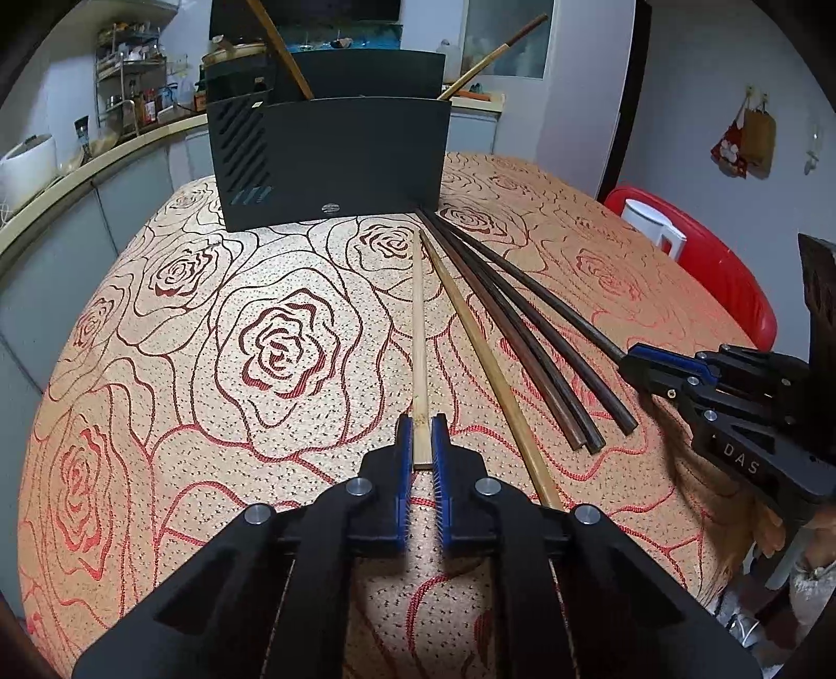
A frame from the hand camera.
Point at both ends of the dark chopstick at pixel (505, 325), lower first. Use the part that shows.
(581, 447) and (418, 210)
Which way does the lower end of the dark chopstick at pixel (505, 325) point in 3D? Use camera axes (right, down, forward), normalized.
x=0.30, y=0.69, z=-0.66
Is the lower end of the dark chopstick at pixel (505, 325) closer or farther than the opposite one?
closer
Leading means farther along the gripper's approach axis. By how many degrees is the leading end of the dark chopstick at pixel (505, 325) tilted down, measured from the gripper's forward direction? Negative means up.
-32
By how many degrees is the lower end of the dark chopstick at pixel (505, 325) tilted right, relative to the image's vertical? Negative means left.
35
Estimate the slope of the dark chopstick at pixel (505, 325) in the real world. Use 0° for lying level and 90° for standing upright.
0°
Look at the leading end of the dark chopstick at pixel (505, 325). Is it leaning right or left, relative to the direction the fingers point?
left
